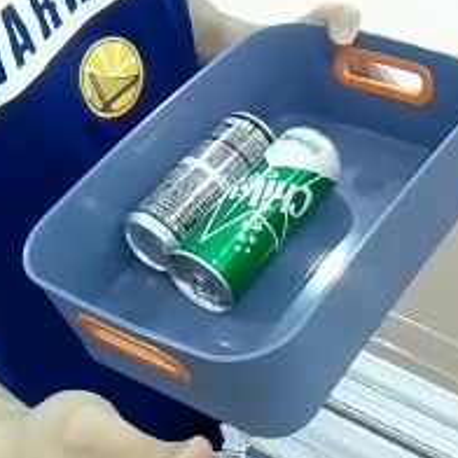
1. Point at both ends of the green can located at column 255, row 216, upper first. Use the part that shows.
column 326, row 138 and column 187, row 296
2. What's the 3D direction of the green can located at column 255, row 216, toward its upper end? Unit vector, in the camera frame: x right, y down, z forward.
x=0.59, y=-0.68, z=0.44
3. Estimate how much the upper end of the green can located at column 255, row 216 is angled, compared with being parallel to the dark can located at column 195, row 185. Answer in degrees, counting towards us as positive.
-1
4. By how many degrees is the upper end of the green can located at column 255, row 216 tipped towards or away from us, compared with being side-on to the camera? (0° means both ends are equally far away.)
Away by 28 degrees
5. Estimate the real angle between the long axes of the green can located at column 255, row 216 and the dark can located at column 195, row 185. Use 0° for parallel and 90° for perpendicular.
2 degrees
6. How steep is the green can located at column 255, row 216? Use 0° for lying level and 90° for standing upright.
3 degrees
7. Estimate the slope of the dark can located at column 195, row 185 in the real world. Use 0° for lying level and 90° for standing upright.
4 degrees
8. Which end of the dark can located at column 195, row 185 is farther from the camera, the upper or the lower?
Upper
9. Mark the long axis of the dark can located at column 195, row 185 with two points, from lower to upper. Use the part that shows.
column 133, row 252 and column 260, row 120
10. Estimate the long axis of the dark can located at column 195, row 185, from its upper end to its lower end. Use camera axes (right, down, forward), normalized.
x=-0.61, y=0.68, z=-0.41
